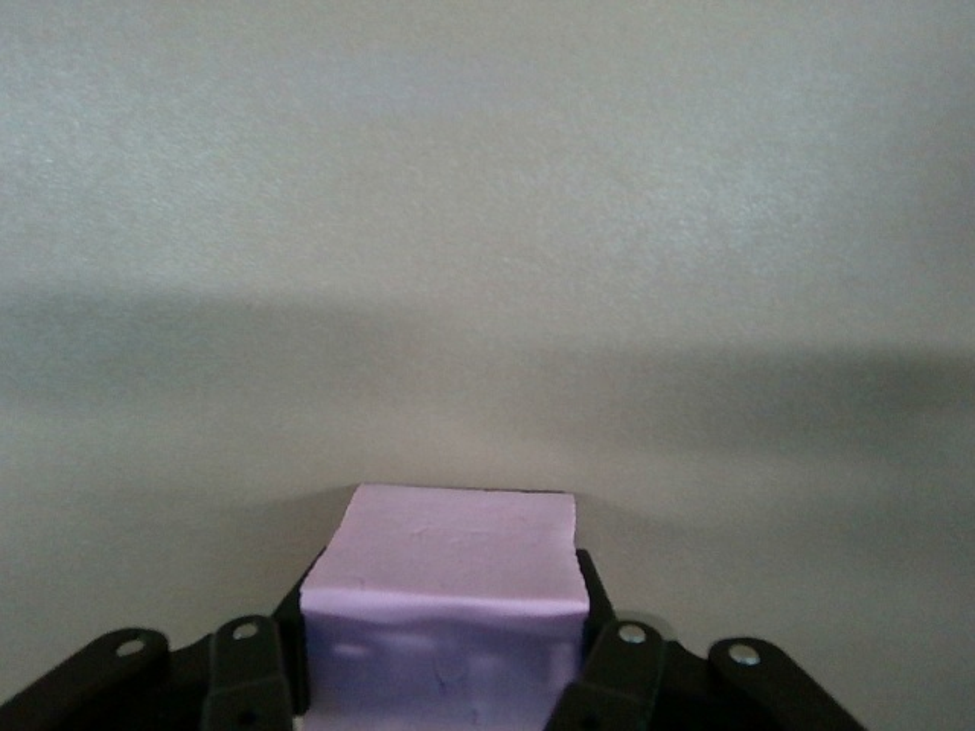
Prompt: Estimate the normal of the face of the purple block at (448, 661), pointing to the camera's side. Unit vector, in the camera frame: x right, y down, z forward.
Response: x=-0.06, y=0.26, z=-0.96

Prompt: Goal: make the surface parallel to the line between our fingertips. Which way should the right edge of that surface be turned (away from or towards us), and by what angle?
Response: turn it away from us by 3°

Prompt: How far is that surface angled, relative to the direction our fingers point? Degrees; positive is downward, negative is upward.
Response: 11

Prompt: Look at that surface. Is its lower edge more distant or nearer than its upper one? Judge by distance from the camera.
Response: more distant

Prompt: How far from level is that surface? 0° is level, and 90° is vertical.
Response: 8°

